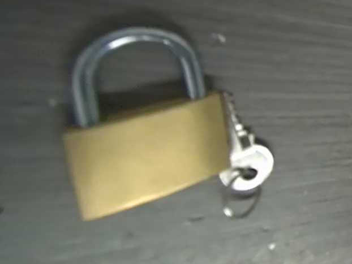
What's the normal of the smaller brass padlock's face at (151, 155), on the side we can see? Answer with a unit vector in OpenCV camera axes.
x=0.09, y=0.28, z=-0.96
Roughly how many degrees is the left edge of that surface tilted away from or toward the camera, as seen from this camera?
4 degrees toward
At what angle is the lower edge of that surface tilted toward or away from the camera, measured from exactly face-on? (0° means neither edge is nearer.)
18 degrees away
